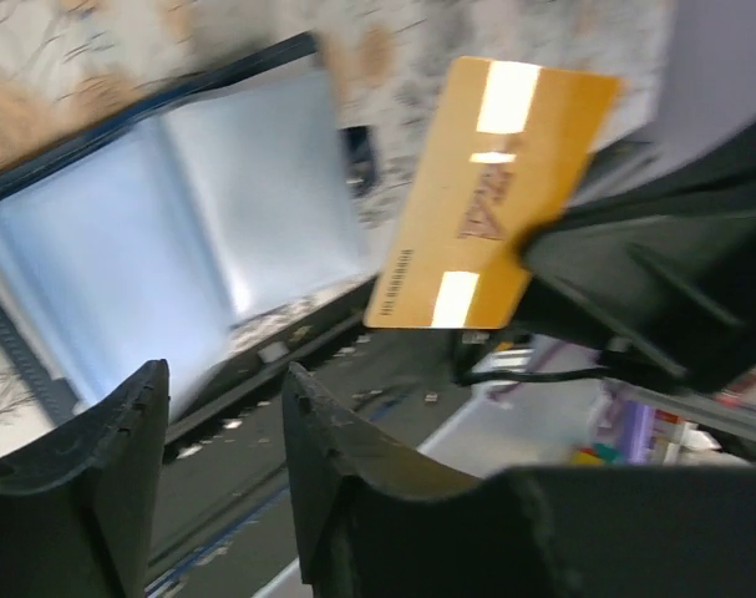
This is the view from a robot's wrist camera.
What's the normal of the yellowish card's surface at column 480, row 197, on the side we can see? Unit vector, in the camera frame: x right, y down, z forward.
[0.35, 0.53, -0.77]
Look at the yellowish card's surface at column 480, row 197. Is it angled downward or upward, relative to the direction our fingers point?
Upward
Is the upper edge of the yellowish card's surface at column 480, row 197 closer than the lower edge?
Yes
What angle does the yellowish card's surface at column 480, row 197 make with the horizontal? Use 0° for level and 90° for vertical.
34°
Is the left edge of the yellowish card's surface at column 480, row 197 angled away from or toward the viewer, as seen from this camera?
Toward the viewer
